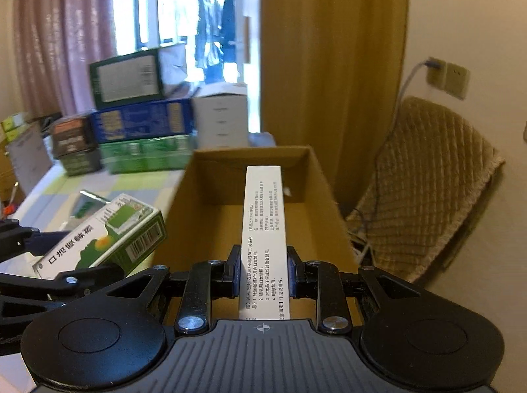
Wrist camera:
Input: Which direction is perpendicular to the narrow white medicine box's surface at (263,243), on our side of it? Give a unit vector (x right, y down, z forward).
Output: [-0.01, -0.70, -0.71]
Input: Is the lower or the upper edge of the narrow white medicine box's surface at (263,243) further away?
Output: The upper edge
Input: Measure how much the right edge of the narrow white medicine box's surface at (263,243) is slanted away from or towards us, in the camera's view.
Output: 1 degree towards us
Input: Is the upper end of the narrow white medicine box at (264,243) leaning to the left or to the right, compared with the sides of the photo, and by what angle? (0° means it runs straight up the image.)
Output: 0 degrees
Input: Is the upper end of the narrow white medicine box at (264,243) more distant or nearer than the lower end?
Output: More distant
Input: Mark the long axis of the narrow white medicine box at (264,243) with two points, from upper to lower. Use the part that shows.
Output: (264,165) and (263,320)
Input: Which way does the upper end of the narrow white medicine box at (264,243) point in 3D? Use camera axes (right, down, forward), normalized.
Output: [0.01, -0.71, 0.70]
